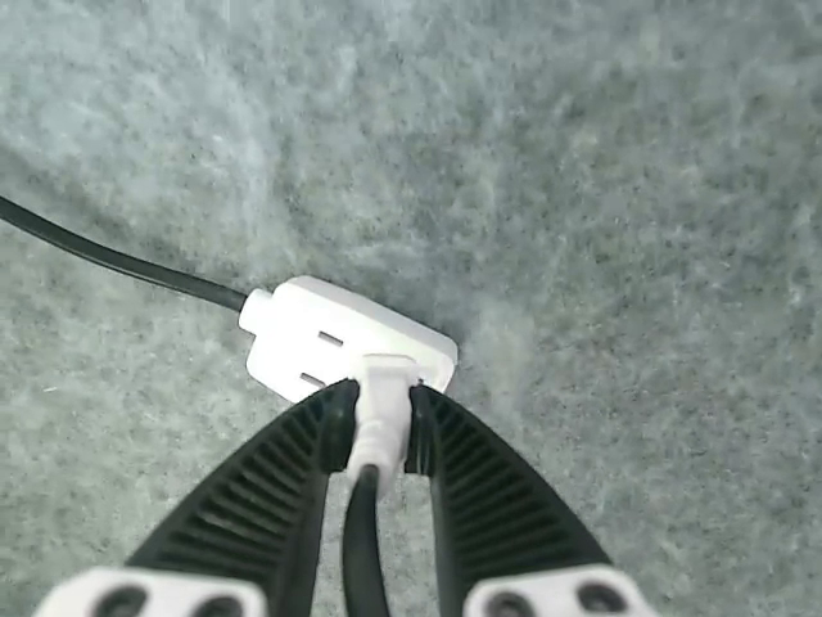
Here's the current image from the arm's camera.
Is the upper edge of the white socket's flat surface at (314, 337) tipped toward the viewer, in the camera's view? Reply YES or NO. YES
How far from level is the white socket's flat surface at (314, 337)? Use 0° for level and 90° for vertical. 3 deg
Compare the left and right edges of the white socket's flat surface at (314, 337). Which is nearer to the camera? The right edge
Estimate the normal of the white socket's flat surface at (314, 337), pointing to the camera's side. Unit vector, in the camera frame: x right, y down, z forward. x=-0.18, y=0.19, z=-0.96
